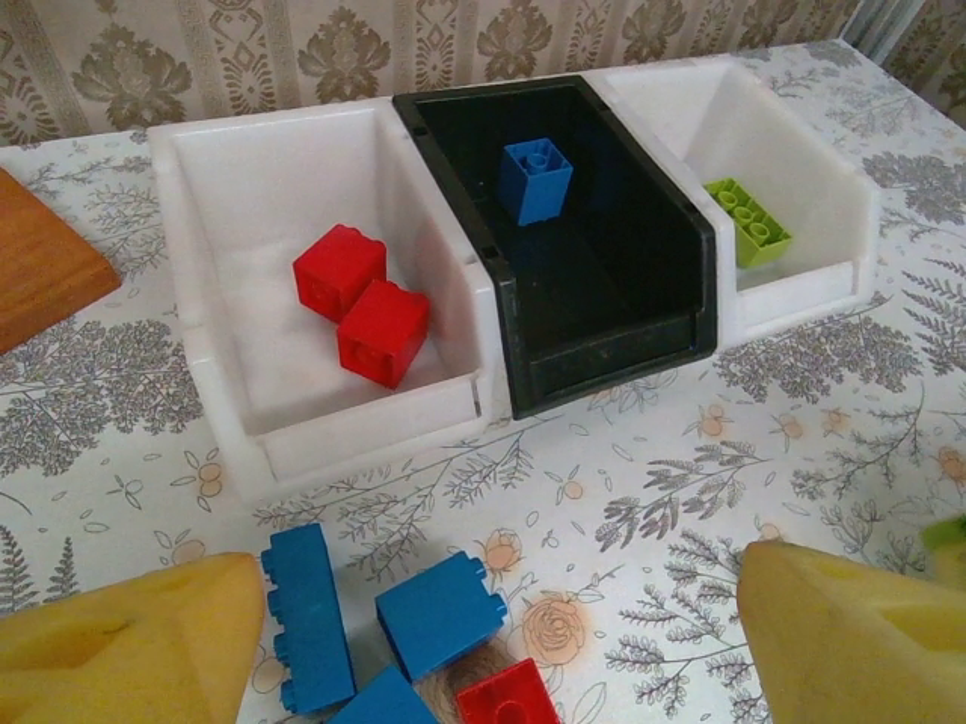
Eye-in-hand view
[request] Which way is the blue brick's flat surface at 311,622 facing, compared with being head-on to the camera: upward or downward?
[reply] up
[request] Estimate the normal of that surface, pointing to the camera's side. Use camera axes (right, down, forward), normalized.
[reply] x=0.12, y=-0.56, z=-0.82
